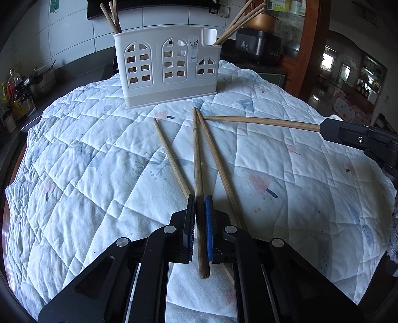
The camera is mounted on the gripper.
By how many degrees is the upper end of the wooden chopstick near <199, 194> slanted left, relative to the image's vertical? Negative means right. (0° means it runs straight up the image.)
4

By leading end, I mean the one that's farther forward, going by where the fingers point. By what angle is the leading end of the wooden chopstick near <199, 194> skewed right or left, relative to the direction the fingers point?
Left by 4°.

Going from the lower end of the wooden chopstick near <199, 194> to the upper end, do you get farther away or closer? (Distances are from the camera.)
Farther away.

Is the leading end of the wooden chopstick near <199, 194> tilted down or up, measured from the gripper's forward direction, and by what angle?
Up by 31°.

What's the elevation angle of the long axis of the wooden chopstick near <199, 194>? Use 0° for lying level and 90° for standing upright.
2°.

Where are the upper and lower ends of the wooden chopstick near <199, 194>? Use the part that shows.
<194, 109> and <204, 278>

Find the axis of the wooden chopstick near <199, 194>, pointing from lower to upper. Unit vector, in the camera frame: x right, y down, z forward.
[-0.05, -0.73, 0.68]

